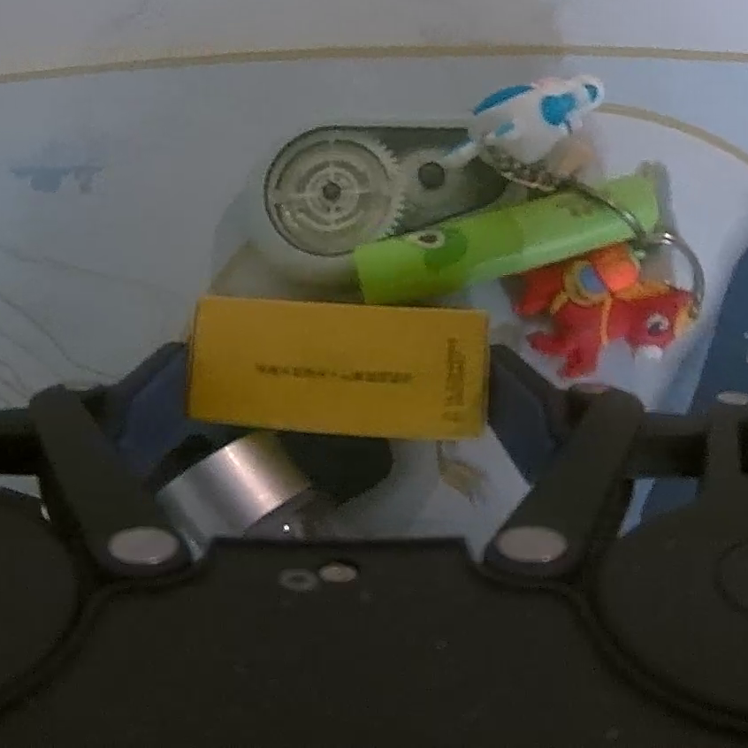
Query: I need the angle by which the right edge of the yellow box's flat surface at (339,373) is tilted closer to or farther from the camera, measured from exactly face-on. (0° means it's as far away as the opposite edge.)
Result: closer to the camera by 4 degrees
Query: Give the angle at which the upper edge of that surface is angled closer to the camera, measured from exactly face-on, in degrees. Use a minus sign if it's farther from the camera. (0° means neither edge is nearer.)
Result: -4
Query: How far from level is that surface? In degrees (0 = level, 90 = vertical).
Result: 4 degrees
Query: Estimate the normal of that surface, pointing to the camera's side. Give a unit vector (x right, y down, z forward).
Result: x=-0.02, y=-0.07, z=-1.00
